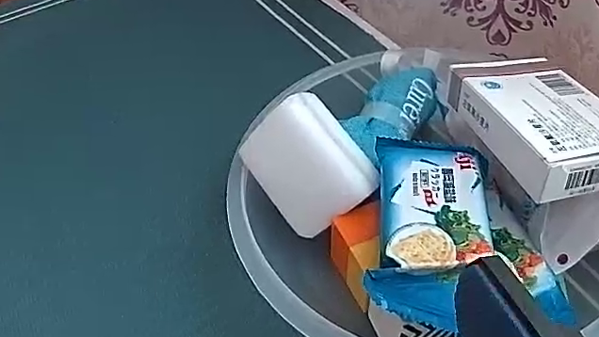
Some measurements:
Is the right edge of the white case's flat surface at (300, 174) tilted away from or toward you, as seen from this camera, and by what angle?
31° toward
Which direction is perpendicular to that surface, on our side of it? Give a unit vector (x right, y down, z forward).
x=-0.49, y=0.27, z=-0.83
